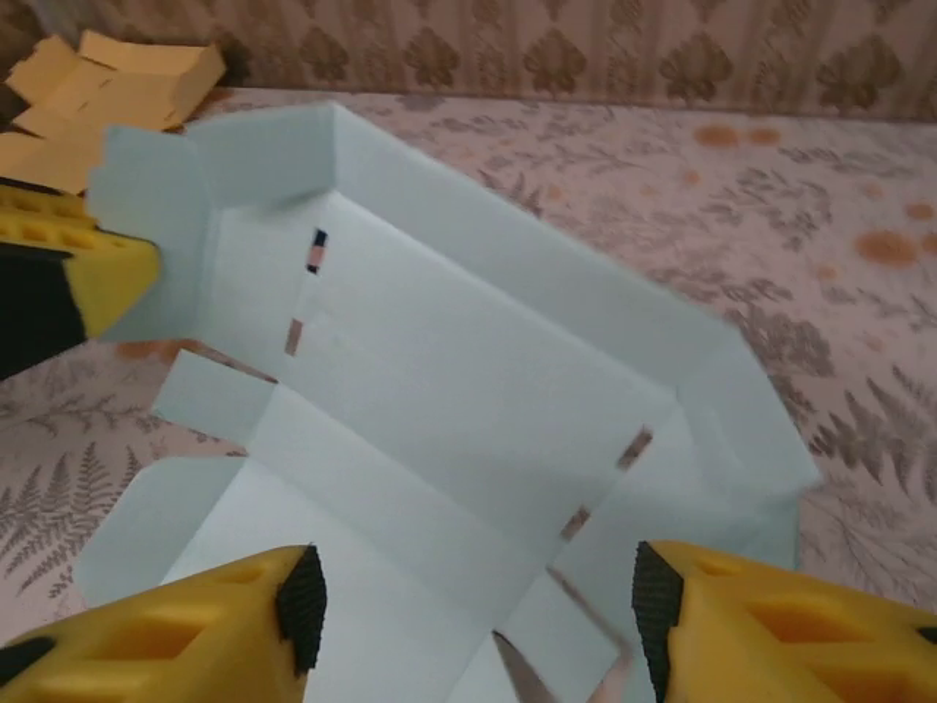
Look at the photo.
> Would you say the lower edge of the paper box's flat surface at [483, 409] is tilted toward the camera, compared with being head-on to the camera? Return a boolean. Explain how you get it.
Normal (right, down, forward): x=-0.44, y=0.38, z=-0.81
Result: False
